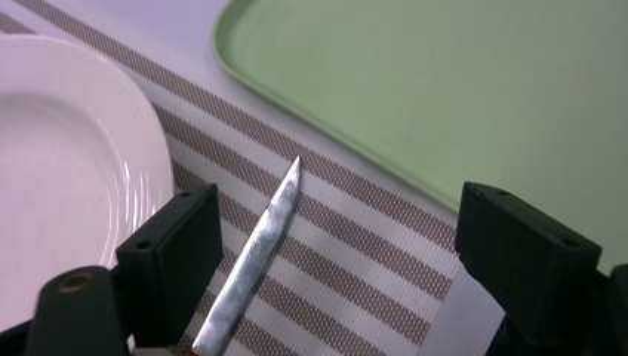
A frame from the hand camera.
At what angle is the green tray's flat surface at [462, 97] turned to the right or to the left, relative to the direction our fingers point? To the left by 8°
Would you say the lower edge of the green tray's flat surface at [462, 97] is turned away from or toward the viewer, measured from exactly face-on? Toward the viewer
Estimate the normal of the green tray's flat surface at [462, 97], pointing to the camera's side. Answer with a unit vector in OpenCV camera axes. (-0.11, -0.29, -0.95)
